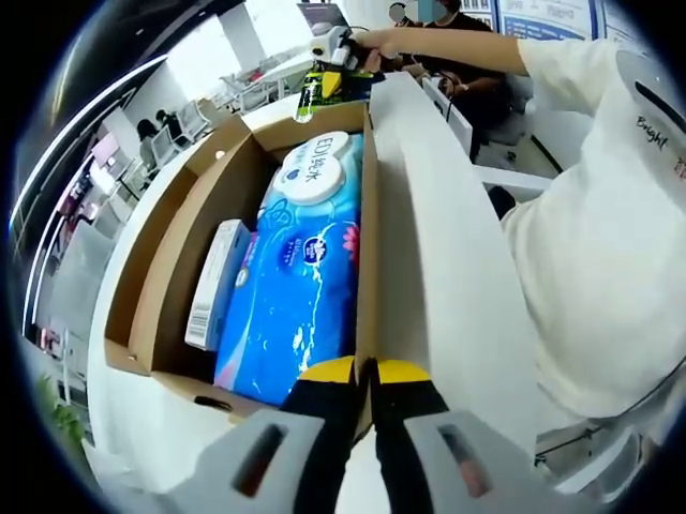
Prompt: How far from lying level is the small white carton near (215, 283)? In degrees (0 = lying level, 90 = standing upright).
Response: 1°

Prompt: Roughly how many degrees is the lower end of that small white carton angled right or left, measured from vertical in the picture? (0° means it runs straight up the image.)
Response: left by 17°

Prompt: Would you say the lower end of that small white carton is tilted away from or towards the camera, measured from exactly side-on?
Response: towards

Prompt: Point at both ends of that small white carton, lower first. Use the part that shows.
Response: (199, 349) and (239, 219)

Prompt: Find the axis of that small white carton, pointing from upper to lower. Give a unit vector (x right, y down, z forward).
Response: x=-0.09, y=0.86, z=-0.51

